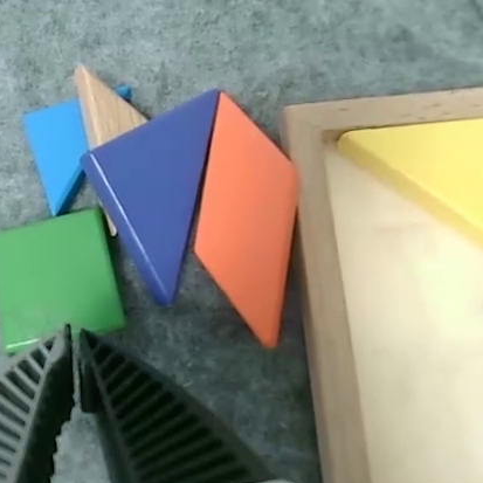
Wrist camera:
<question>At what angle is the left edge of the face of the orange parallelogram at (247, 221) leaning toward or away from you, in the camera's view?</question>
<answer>8° toward me</answer>
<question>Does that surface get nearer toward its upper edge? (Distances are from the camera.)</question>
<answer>No</answer>
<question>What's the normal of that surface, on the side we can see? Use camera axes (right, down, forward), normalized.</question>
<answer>[0.12, -0.27, -0.95]</answer>
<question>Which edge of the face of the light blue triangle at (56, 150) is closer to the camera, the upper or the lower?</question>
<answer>The lower edge</answer>
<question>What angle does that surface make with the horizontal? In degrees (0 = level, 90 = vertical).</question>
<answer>3°</answer>
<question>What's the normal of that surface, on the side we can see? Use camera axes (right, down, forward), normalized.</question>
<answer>[0.10, -0.24, -0.97]</answer>
